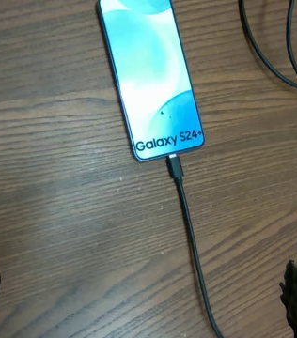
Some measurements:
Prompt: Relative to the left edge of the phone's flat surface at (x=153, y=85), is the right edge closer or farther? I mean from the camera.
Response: farther

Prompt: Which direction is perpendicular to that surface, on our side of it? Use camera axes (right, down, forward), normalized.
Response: x=0.31, y=-0.05, z=-0.95

